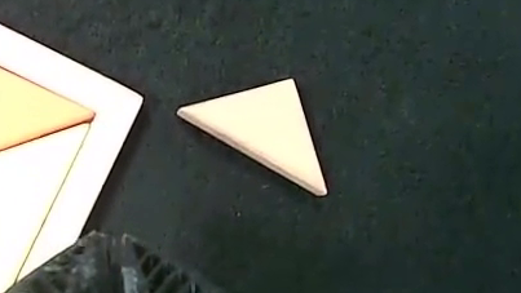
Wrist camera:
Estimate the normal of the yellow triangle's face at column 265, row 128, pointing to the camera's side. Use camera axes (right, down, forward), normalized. x=0.24, y=-0.06, z=-0.97
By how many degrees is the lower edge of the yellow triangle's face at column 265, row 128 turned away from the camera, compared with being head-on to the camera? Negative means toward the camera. -5
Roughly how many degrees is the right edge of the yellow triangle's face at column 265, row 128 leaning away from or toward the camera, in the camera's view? 15 deg away from the camera
